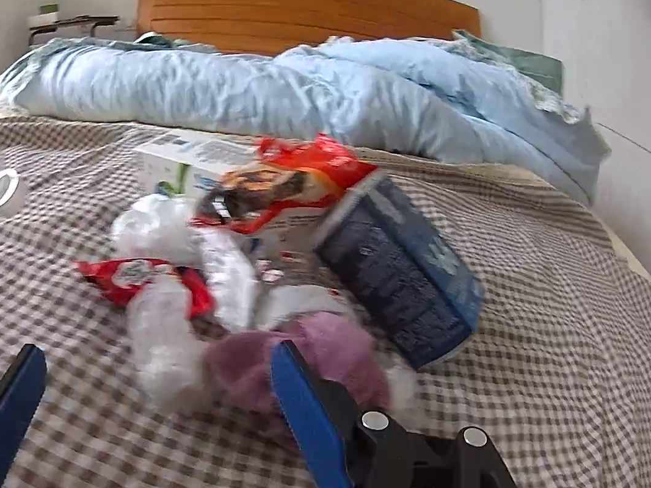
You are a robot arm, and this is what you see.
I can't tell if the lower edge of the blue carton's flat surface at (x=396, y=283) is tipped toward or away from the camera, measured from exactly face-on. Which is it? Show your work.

Normal (right, down, forward): x=-0.44, y=0.36, z=-0.82
Result: Away

